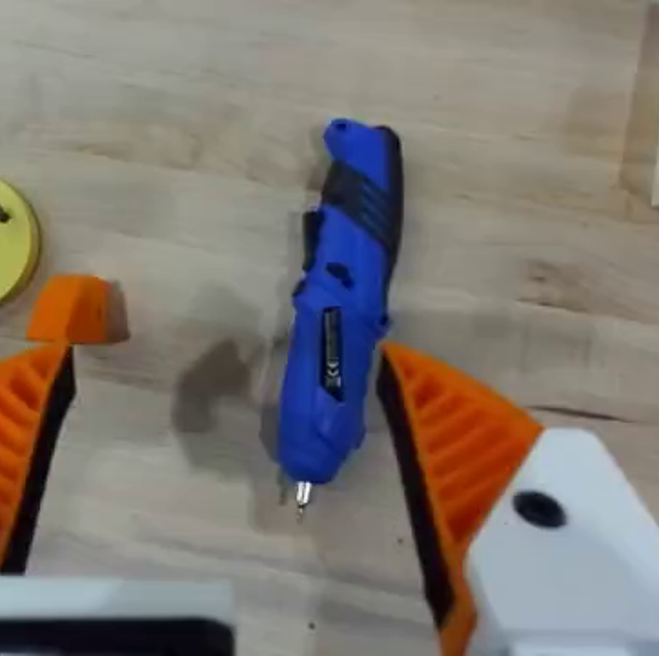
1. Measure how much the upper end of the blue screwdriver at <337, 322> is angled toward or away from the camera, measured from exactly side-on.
8 degrees away.
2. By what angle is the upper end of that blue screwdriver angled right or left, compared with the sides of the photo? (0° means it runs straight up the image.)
9 degrees right.
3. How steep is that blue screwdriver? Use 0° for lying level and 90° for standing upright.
3 degrees.
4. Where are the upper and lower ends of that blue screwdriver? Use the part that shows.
<371, 121> and <304, 519>
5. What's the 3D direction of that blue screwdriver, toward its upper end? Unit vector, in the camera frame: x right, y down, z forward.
[0.16, -0.98, 0.12]
